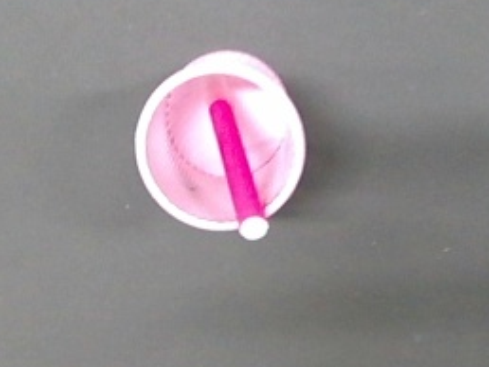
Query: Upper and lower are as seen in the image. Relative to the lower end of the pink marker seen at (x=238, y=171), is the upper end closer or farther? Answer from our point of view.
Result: farther
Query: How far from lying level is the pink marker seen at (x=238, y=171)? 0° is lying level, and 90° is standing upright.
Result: 55 deg
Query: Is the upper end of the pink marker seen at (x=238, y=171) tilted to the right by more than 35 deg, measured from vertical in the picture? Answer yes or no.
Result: no
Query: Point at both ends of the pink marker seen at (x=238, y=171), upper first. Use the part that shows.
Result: (x=217, y=100) and (x=257, y=239)
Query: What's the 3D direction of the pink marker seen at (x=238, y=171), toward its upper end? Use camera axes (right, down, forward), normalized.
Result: [-0.21, -0.72, 0.66]
